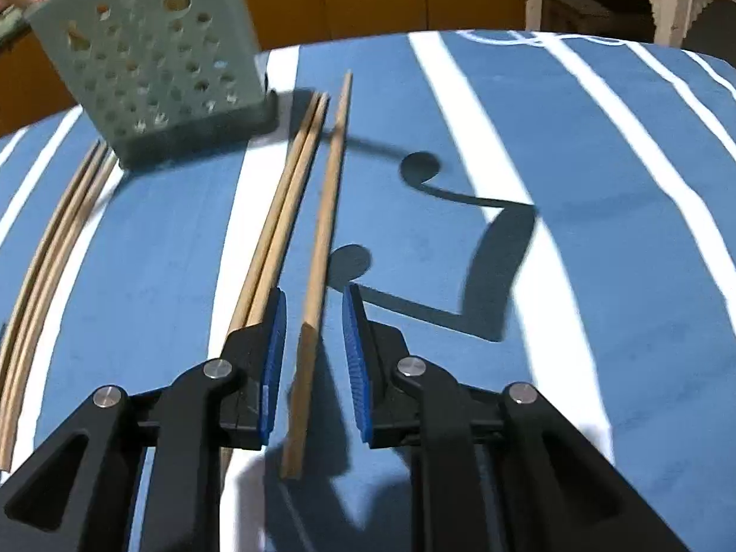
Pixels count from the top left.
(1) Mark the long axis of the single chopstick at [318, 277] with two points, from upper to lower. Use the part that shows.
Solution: [346, 72] and [287, 480]
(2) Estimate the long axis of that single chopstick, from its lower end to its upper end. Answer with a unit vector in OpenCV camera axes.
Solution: [0.05, -0.87, 0.50]
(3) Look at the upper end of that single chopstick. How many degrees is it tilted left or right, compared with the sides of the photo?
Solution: 8 deg right
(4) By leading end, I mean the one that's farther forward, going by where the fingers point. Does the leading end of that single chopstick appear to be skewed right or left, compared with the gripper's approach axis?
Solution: right
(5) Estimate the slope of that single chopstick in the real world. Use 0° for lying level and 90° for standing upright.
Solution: 0 deg
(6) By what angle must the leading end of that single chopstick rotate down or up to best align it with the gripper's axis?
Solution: turn it 35 deg down
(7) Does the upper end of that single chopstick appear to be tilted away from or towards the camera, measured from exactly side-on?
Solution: away from the camera
